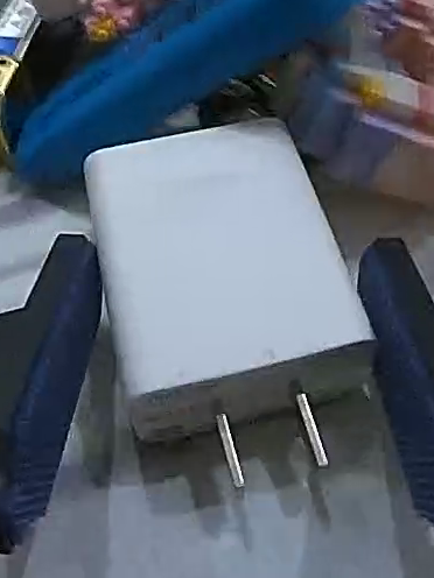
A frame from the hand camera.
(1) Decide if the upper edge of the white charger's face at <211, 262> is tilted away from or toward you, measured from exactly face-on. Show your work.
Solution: Normal (right, down, forward): x=-0.05, y=-0.49, z=-0.87
Result: Away
